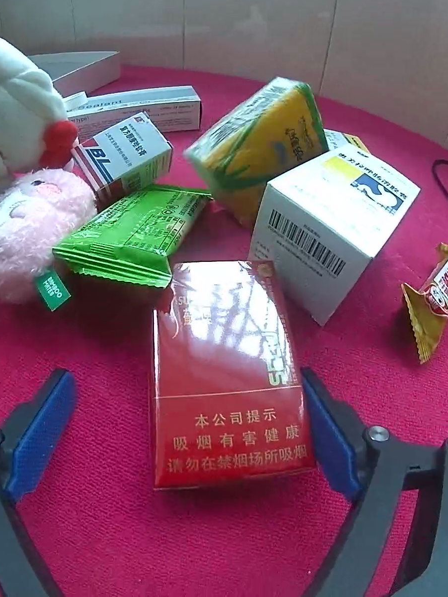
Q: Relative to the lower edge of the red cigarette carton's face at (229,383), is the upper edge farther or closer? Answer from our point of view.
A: farther
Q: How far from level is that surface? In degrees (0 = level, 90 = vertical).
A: 2°
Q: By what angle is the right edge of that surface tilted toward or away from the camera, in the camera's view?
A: 7° away
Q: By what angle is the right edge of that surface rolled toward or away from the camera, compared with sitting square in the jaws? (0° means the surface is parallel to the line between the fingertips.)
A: 2° toward
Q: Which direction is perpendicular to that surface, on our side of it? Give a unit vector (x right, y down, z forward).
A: x=0.09, y=-0.52, z=-0.85
